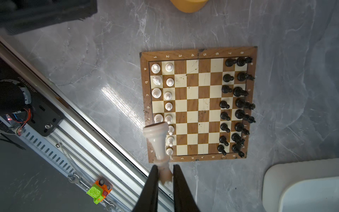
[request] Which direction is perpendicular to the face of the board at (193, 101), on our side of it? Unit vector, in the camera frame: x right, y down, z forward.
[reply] [0.05, 0.24, -0.97]
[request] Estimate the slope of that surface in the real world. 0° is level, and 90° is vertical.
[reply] 0 degrees.
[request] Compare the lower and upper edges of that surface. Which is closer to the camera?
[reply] Upper.
